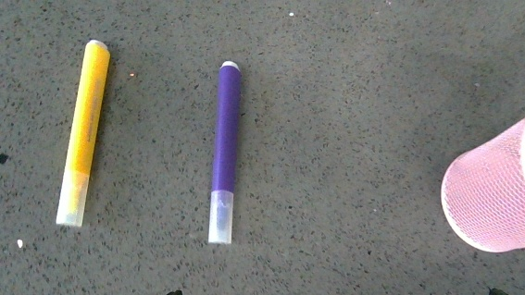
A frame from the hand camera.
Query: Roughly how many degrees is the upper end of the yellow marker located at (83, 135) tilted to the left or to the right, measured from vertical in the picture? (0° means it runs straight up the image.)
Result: 9 degrees to the right
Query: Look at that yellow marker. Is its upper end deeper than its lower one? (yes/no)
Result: yes
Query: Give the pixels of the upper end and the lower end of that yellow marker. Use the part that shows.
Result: (99, 41) and (68, 225)
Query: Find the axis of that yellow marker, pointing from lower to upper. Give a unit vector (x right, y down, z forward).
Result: (0.09, -0.93, 0.34)
